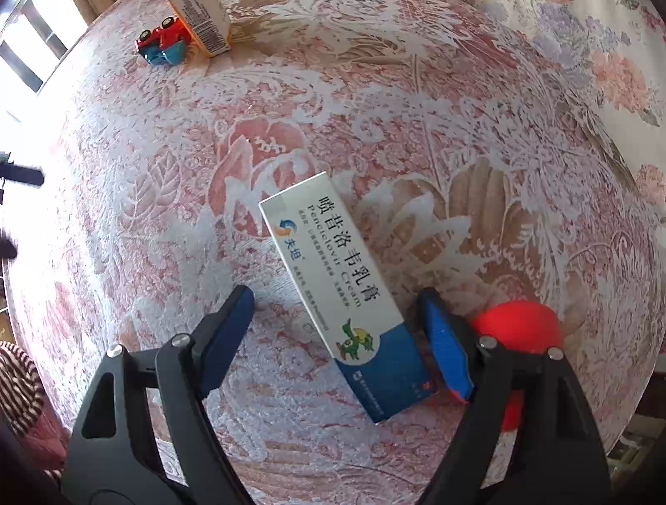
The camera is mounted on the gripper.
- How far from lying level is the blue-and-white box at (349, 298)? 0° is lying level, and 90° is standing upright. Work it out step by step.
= Ends: upper (294, 185); lower (406, 409)
Axis, lower to upper (right, down, forward): [-0.43, -0.89, 0.13]
Up: [-0.02, -0.11, -0.99]
Result: 1 deg
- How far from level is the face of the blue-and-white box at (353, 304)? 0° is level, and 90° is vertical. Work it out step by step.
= Normal (right, down, forward): [-0.01, -0.13, -0.99]
Up: [-0.02, -0.11, -0.99]
Result: 2 deg
